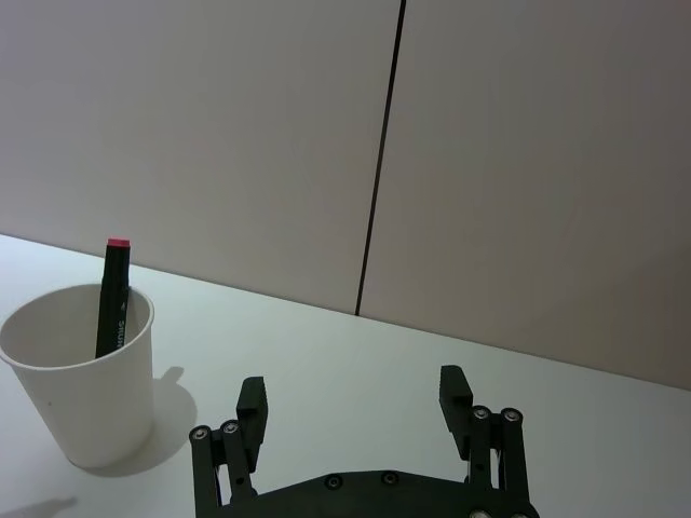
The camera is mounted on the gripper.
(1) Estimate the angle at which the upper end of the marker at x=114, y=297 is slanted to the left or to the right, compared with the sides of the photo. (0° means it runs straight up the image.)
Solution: 5° to the right
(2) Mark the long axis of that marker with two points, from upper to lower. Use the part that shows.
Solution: x=119, y=238 and x=109, y=357
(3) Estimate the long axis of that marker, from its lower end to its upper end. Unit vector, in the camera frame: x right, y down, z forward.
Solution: [0.08, -1.00, 0.01]
